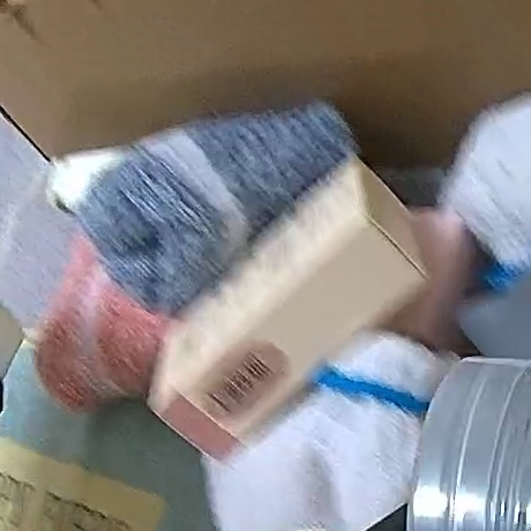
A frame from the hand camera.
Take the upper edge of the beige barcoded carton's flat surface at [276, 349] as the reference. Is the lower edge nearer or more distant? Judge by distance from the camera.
more distant
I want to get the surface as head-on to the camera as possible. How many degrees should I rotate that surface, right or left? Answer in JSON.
{"turn": "none", "degrees": 0}
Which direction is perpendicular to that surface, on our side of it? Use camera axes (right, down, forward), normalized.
(-0.02, 0.45, -0.89)
